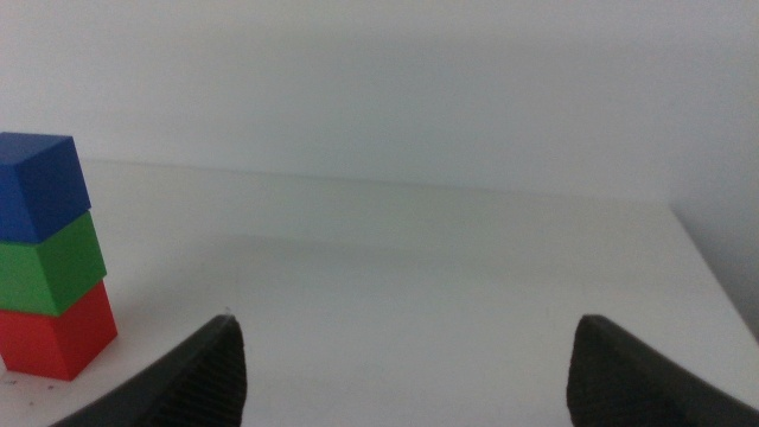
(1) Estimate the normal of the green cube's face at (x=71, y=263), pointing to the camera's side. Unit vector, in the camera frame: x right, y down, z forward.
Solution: (0.96, 0.12, -0.24)
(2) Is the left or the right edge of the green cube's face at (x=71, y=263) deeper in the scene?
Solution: The right edge
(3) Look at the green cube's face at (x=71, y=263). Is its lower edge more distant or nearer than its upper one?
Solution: More distant
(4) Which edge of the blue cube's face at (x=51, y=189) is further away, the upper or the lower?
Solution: The lower edge
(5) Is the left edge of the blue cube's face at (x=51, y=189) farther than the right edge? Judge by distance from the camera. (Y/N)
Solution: N
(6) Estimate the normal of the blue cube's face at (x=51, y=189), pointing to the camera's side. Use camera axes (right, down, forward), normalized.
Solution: (0.96, 0.14, -0.24)
